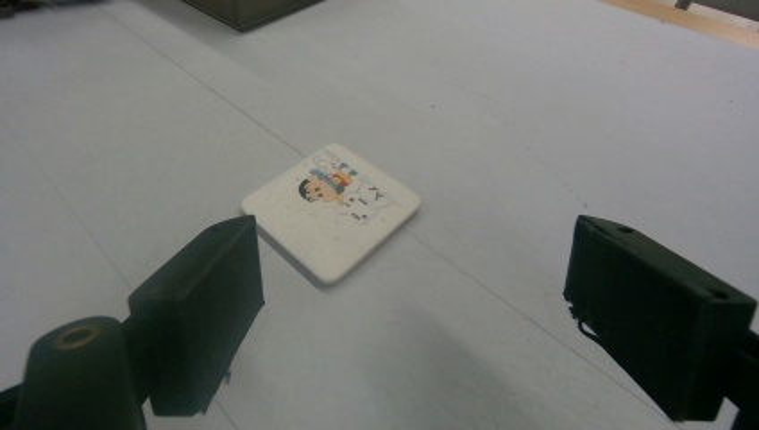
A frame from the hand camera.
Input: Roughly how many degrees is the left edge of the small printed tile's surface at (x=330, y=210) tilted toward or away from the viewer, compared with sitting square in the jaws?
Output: 1° toward the viewer
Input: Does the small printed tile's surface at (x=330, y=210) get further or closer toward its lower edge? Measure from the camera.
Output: Closer
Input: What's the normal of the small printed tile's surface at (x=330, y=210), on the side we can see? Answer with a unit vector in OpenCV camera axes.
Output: [0.02, -0.60, -0.80]
